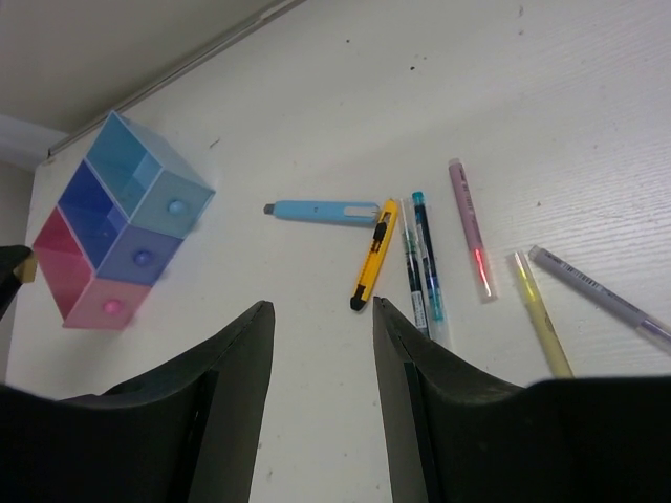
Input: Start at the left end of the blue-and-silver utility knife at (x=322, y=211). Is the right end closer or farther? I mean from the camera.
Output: closer
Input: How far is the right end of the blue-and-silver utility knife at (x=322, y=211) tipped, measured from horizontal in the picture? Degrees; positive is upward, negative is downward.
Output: -4
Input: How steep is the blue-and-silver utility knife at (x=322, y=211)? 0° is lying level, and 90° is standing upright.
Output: 1 degree
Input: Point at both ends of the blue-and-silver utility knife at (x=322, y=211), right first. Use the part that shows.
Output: (x=379, y=216) and (x=263, y=207)
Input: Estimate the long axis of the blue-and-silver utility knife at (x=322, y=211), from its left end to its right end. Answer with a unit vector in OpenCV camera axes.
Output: (0.82, 0.11, -0.56)
